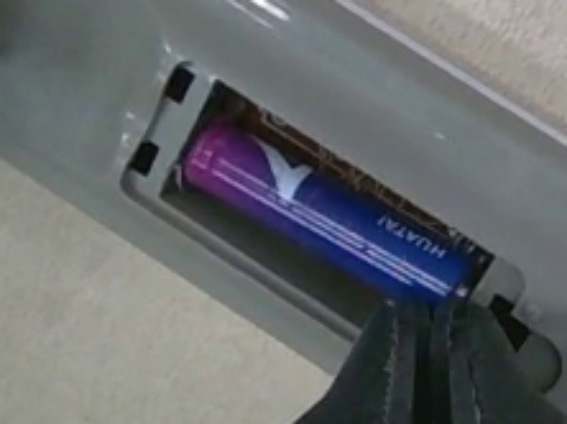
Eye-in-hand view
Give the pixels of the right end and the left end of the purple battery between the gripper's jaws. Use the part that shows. (460, 290) and (189, 146)
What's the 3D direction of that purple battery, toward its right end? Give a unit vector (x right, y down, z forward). (0.87, 0.47, -0.17)
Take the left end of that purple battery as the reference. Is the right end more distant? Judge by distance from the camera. No.
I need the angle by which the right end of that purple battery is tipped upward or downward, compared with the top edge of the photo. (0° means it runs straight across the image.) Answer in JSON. {"direction": "down", "degrees": 28}
